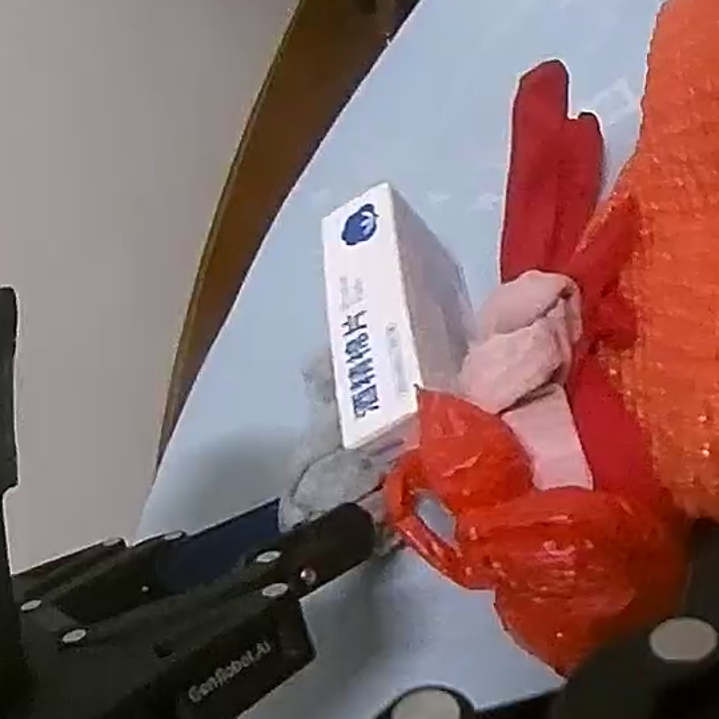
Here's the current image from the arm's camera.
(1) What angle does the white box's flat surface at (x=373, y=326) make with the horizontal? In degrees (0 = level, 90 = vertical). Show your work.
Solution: Normal (right, down, forward): (-0.60, -0.46, -0.65)
Up: (-0.65, -0.45, -0.61)
Result: 4°
